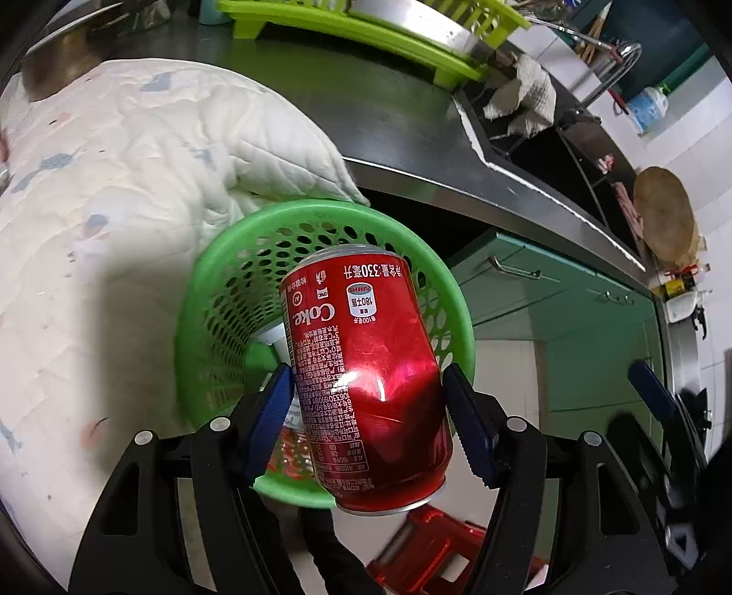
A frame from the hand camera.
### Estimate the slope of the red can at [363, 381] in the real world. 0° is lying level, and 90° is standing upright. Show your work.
Ends: lower [392, 513]; upper [337, 246]
Axis, upper to lower (right, down, forward): (0.20, 0.95, -0.25)
Up: (0.35, -0.31, -0.88)
Result: 0 degrees

